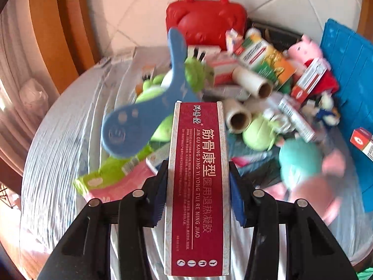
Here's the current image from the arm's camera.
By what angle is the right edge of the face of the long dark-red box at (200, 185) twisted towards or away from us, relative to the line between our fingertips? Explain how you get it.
Normal (right, down, forward): x=-0.08, y=-0.51, z=-0.85
Line between the fingertips: x=1.00, y=0.01, z=-0.05
Result: Towards us by 2 deg.
